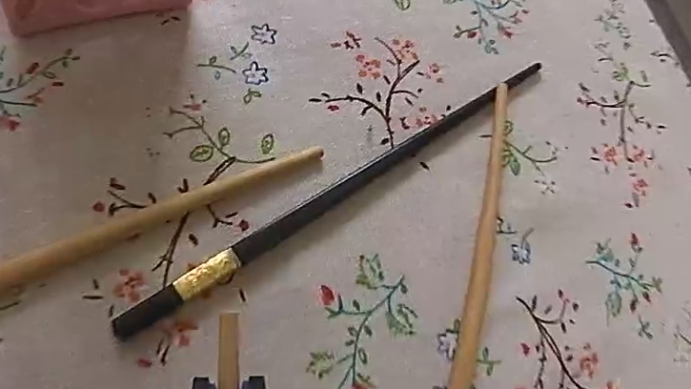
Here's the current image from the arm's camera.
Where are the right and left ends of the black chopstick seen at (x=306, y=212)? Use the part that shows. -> (x=498, y=91) and (x=113, y=333)
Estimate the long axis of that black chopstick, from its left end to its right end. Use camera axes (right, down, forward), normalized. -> (0.74, -0.47, 0.48)
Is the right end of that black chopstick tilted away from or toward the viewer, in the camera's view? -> Away
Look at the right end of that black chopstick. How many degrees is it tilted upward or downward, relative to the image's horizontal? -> Up by 32°
